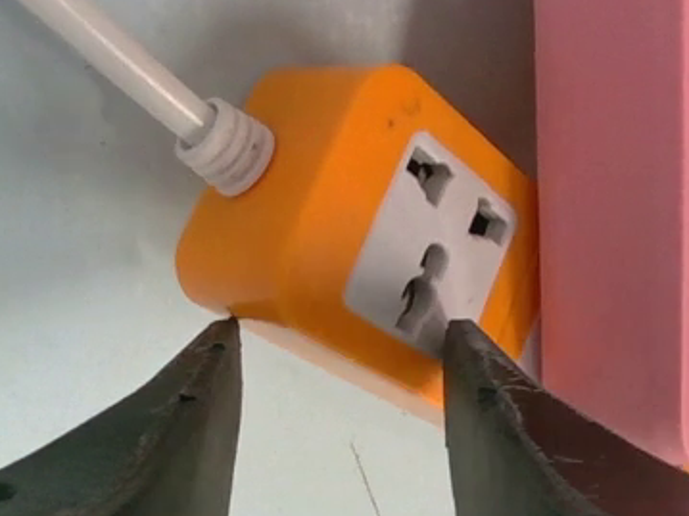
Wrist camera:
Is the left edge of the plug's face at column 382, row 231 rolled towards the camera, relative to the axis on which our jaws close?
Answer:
Yes.
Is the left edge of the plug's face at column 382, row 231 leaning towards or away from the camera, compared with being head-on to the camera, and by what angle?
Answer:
42 degrees towards the camera.
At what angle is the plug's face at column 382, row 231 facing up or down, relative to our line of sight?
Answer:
9 degrees down.
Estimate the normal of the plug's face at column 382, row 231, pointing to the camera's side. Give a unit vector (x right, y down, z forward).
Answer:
(0.63, 0.15, -0.76)
